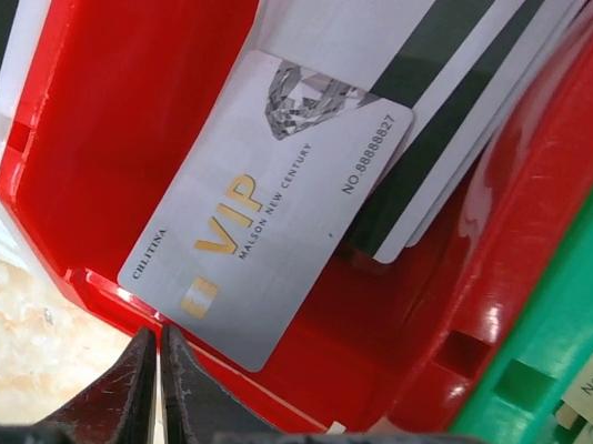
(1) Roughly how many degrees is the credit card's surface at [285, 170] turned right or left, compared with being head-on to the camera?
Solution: 4° left
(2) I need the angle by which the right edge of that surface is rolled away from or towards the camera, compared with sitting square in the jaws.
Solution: 17° towards
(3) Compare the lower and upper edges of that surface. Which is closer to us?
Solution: Lower
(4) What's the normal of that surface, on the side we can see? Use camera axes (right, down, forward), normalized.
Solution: [-0.04, -0.25, -0.97]
